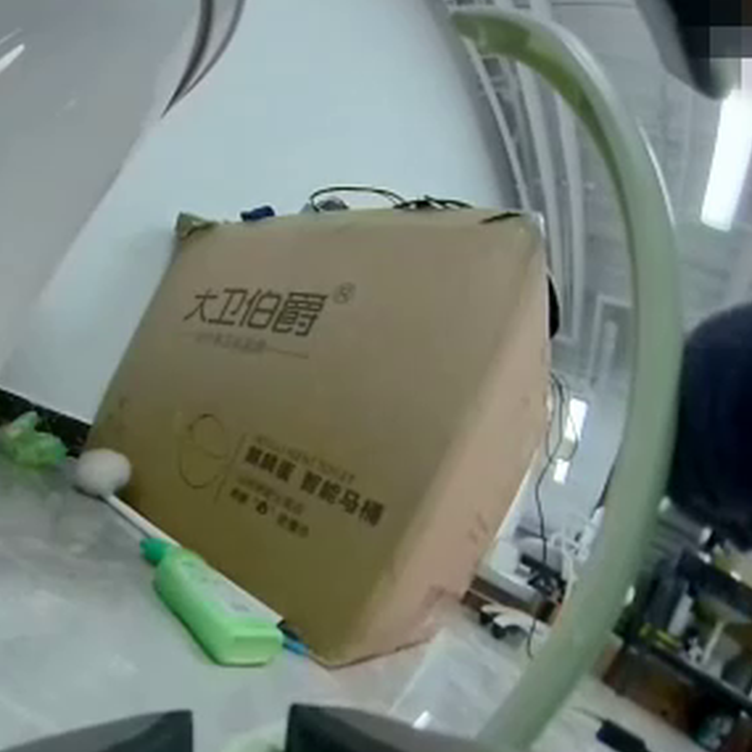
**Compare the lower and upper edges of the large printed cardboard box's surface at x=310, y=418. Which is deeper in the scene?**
upper

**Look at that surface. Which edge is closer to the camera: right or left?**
right

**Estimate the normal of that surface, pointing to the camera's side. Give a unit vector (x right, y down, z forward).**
x=-0.34, y=-0.45, z=-0.82

